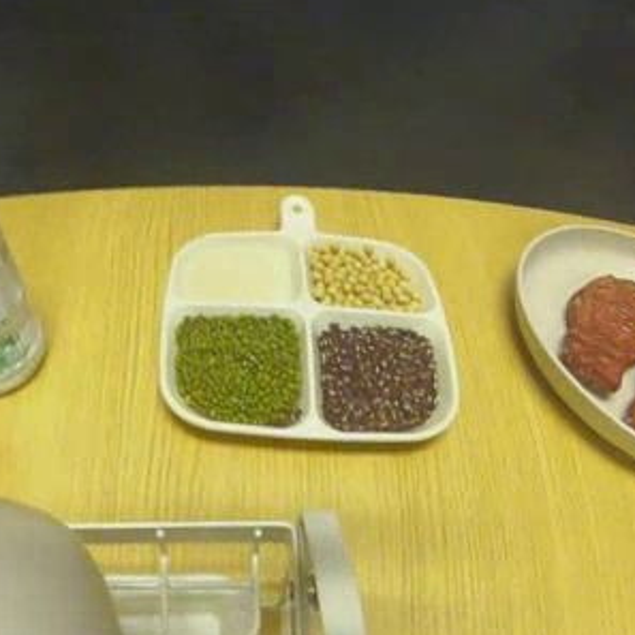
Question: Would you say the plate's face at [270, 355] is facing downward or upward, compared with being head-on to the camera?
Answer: upward

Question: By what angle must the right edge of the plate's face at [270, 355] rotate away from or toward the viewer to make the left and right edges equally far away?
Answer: turn it toward the viewer by 2°

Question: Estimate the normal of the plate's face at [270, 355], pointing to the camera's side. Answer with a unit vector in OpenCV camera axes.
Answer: x=0.08, y=-0.67, z=-0.74

